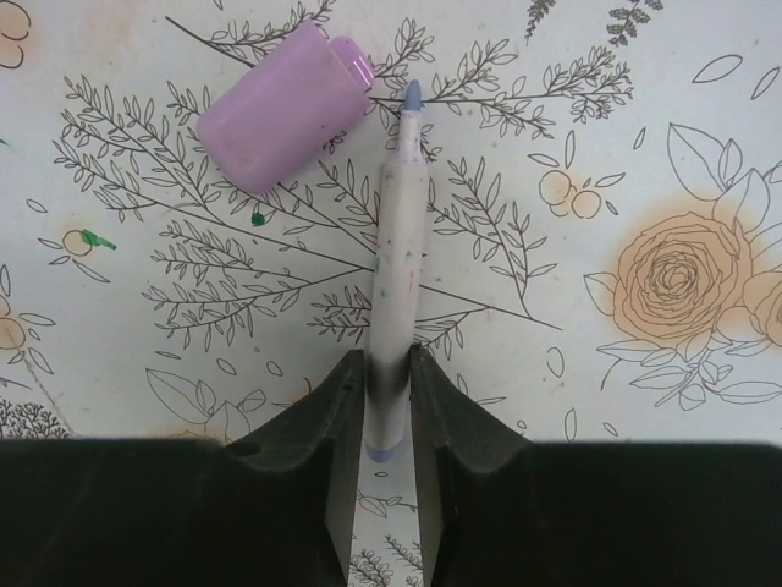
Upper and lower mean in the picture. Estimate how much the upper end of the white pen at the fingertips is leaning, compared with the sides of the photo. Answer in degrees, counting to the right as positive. 4
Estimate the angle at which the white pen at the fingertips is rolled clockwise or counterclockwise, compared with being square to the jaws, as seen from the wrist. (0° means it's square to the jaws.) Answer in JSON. {"direction": "CW", "degrees": 5}
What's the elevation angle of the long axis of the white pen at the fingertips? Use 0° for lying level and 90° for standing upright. 1 degree
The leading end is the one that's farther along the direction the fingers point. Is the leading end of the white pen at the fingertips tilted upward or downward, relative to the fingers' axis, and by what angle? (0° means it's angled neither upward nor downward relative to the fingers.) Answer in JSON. {"direction": "up", "degrees": 58}
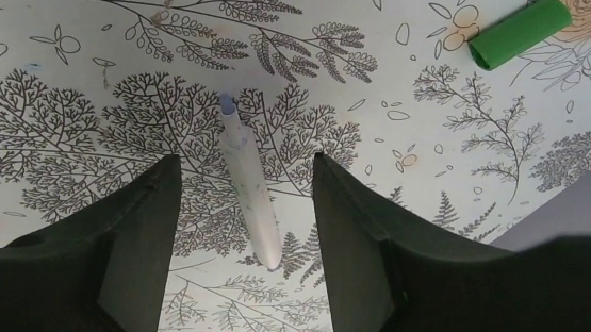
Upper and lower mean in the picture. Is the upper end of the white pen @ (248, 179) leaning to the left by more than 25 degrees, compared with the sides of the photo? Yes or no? no
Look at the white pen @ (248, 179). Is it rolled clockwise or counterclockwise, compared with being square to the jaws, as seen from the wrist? CCW
